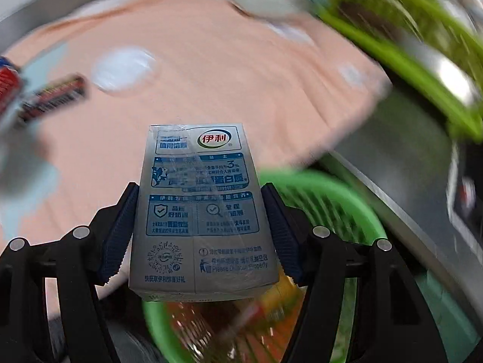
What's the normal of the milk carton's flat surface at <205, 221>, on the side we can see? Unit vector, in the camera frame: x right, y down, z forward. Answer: [0.16, -0.62, -0.77]
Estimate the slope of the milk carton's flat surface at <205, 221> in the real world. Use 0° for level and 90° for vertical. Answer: 13°
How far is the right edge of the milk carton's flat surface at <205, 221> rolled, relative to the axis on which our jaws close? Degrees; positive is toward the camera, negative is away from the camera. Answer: -2
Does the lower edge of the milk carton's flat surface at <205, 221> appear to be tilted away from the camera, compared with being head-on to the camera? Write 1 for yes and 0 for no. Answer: 0
